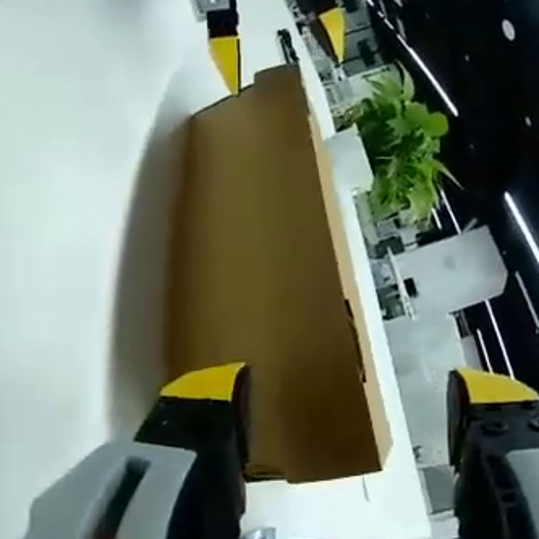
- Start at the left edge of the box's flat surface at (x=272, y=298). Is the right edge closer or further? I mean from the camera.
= Closer.
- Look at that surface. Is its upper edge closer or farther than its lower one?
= Farther.
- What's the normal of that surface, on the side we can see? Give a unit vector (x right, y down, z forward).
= (-0.50, -0.37, -0.78)
